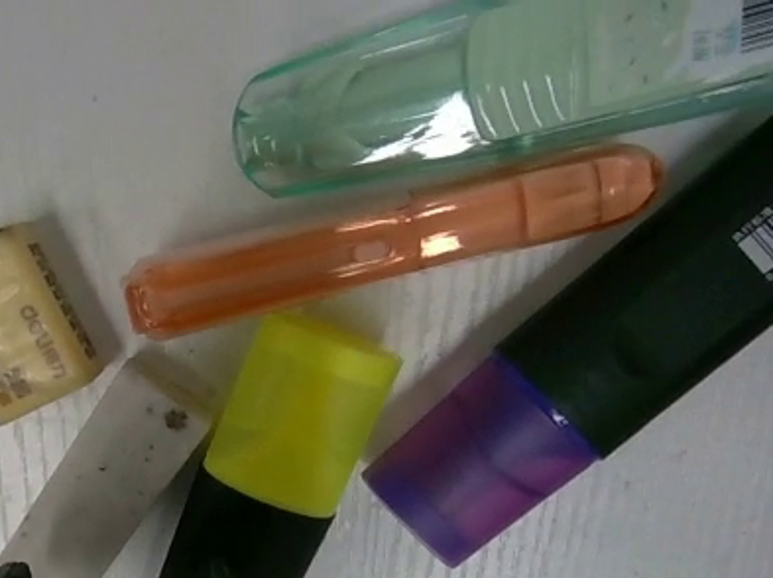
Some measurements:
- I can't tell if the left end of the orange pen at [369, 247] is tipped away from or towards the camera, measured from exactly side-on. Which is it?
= Towards.
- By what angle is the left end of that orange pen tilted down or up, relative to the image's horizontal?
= Down by 15 deg.
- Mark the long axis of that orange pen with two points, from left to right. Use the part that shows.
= [128, 311] and [664, 169]
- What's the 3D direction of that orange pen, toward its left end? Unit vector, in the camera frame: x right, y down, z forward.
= (-0.95, 0.22, -0.20)
